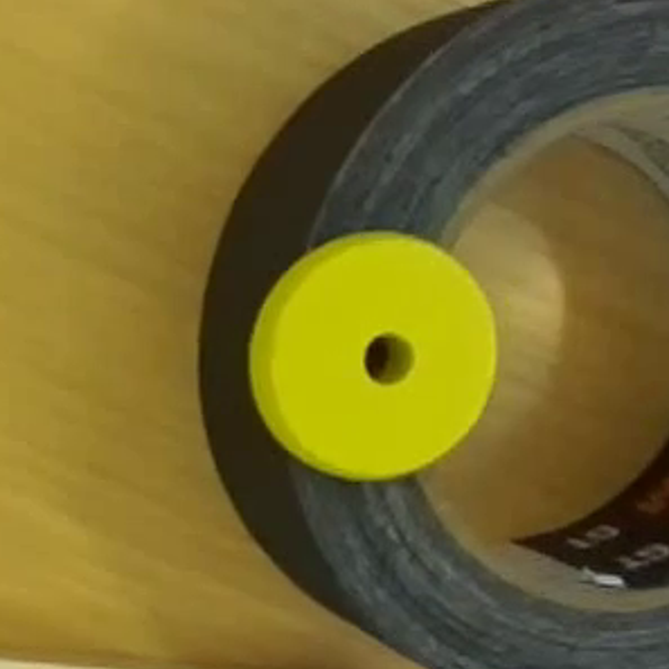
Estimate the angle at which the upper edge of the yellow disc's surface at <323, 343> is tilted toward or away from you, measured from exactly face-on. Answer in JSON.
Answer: {"direction": "toward", "degrees": 2}
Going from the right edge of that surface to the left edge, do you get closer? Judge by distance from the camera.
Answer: yes
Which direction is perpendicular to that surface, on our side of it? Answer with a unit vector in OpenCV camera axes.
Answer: [0.33, 0.03, -0.94]
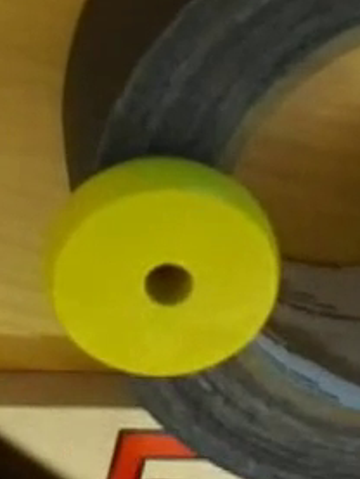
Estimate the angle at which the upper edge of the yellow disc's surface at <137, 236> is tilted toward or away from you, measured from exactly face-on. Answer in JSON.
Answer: {"direction": "toward", "degrees": 32}
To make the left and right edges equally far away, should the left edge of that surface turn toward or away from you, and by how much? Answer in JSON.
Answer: {"turn": "away", "degrees": 7}
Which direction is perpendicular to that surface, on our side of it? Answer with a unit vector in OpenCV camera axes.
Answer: [0.14, 0.53, -0.83]
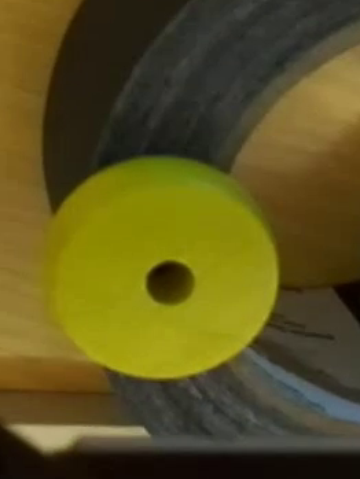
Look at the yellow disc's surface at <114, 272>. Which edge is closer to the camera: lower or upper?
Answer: upper
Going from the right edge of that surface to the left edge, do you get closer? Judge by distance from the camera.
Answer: yes
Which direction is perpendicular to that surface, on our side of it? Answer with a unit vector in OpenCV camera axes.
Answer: [0.22, 0.41, -0.88]
